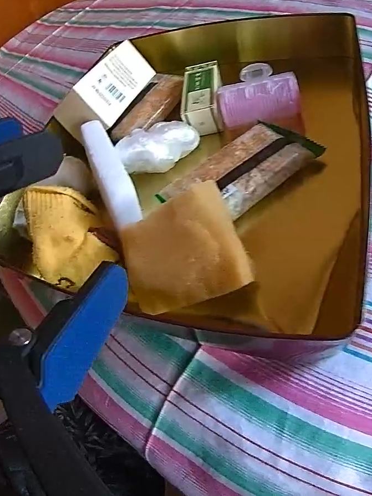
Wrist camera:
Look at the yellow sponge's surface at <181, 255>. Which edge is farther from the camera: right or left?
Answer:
the left edge
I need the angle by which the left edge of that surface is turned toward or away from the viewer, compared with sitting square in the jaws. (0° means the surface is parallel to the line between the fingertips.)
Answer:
11° away from the viewer
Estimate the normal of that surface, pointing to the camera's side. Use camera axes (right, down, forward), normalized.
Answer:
[-0.41, 0.16, -0.90]
